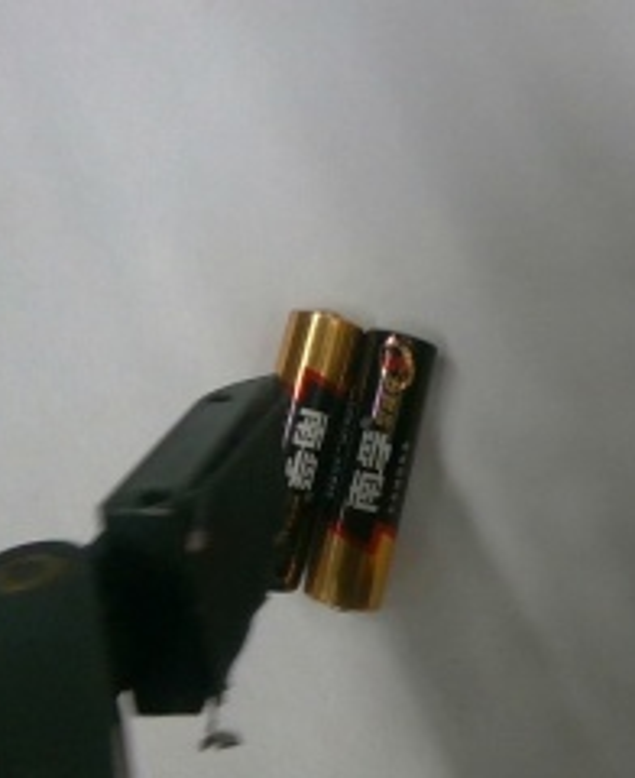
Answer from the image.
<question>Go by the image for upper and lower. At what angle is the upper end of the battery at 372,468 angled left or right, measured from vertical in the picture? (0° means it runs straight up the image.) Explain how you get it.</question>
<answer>Ends: upper 401,333; lower 342,609
Result: 12 degrees right</answer>
